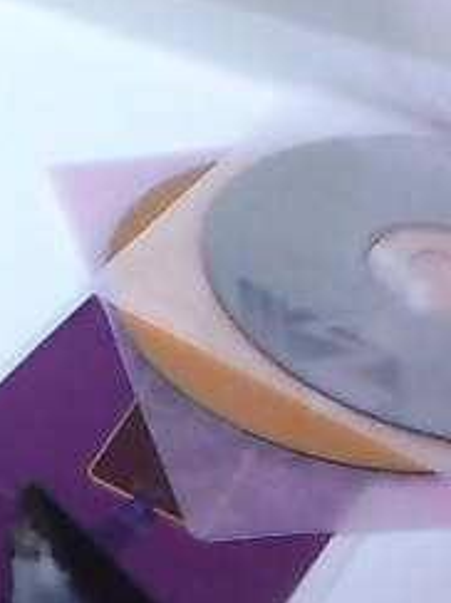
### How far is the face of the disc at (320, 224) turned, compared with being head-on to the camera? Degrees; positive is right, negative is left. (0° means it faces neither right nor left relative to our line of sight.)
-3

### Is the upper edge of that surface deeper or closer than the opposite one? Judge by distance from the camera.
deeper

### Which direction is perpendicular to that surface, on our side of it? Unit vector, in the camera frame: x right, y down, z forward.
x=-0.06, y=-0.77, z=-0.63

